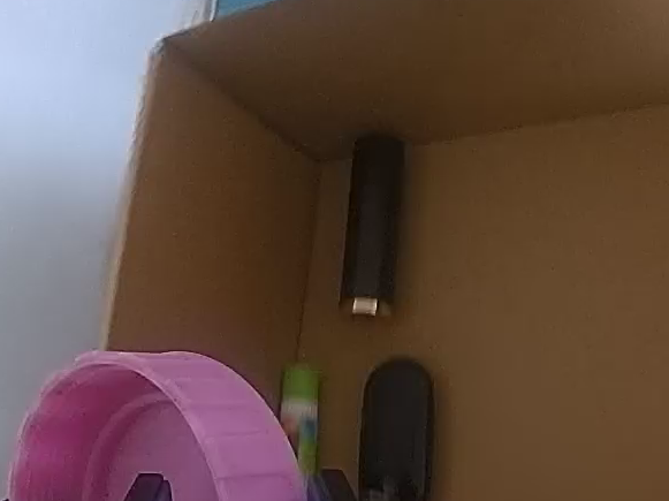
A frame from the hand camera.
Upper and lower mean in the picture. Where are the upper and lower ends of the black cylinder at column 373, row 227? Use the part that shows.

column 377, row 133 and column 367, row 320

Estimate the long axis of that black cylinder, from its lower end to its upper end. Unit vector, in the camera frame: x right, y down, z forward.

x=0.07, y=-0.94, z=0.34

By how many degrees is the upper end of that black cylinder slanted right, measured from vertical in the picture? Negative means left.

3

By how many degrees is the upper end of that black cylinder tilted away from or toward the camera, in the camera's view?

away from the camera by 22 deg

